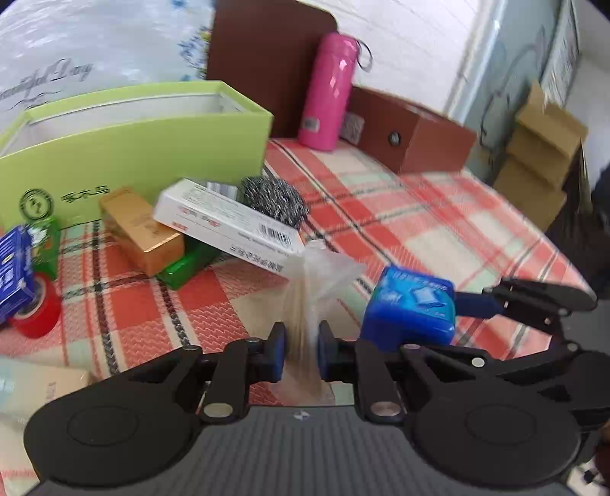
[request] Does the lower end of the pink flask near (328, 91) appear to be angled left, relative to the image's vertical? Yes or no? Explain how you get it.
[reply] Ends: lower (316, 149); upper (341, 33)
Result: Yes.
